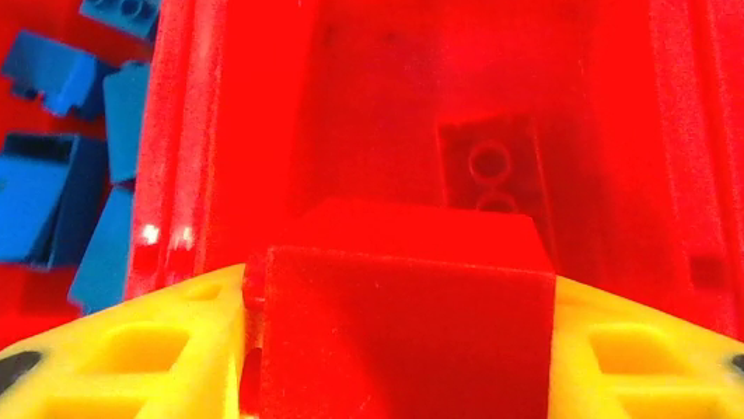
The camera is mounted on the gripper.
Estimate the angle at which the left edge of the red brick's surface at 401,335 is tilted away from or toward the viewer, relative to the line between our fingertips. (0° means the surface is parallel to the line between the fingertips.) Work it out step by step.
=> Normal (right, down, forward): (-0.12, 0.32, -0.94)
Line between the fingertips: (1.00, 0.01, -0.03)
Result: 5 deg away.
